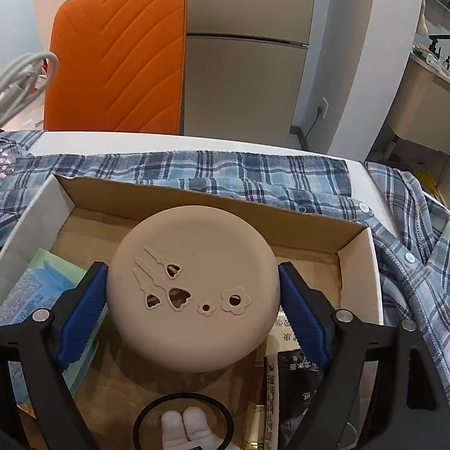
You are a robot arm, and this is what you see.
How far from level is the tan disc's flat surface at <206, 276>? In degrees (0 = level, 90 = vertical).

8 degrees

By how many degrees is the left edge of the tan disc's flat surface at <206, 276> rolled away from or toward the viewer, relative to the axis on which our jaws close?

2 degrees away from the viewer

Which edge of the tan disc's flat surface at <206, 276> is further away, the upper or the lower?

The upper edge

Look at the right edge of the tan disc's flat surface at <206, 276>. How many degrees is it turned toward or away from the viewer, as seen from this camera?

1 degree away from the viewer

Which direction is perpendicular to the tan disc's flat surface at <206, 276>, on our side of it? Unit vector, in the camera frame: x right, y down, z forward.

(0.08, -0.44, -0.89)

